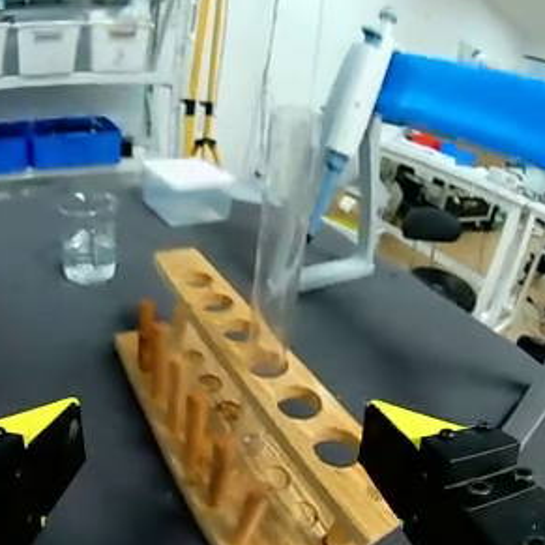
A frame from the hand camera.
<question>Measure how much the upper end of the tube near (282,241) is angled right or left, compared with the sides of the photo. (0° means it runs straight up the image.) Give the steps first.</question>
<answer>Ends: upper (297,107); lower (263,375)
Result: 7 deg right</answer>
